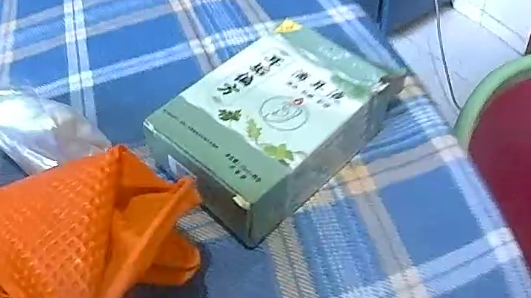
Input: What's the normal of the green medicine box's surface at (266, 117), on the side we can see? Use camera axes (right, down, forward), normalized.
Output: (0.04, -0.68, -0.73)
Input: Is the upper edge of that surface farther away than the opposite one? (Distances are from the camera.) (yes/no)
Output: yes
